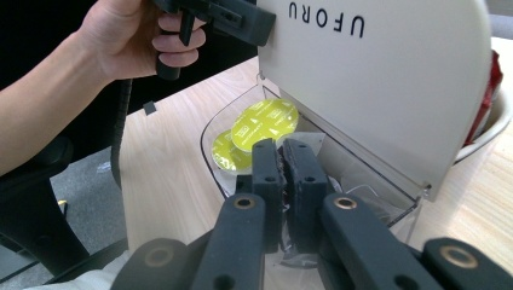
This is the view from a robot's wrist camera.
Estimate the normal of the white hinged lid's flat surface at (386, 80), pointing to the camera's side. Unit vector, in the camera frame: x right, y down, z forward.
[-0.89, 0.33, -0.32]
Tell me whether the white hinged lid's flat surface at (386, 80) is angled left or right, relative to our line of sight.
Left.
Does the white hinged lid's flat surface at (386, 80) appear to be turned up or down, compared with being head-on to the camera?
Down.
